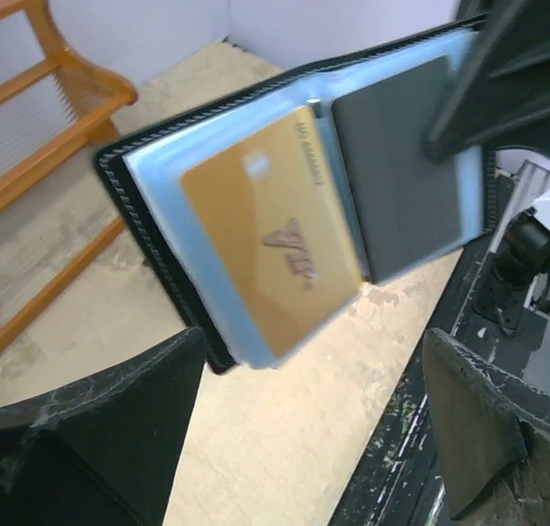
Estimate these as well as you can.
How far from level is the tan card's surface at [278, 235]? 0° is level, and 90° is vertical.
59°.

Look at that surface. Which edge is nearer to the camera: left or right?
Left.

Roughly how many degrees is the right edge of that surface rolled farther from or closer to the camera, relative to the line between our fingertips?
Farther by 33°.

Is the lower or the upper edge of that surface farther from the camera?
Lower.

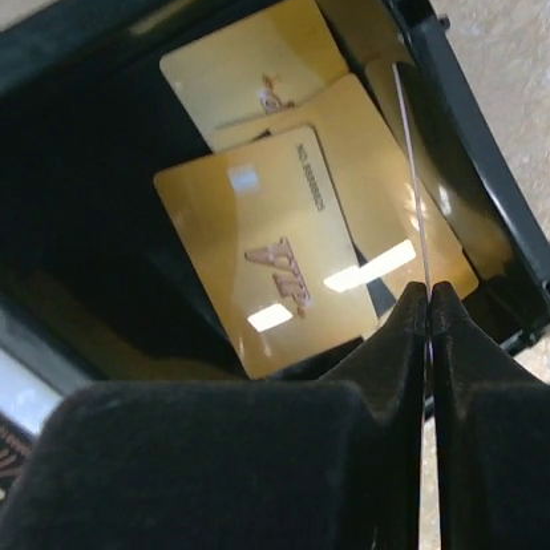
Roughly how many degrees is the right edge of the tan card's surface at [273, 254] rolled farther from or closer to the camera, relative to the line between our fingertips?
Farther by 21°.

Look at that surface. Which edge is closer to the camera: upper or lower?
Upper.

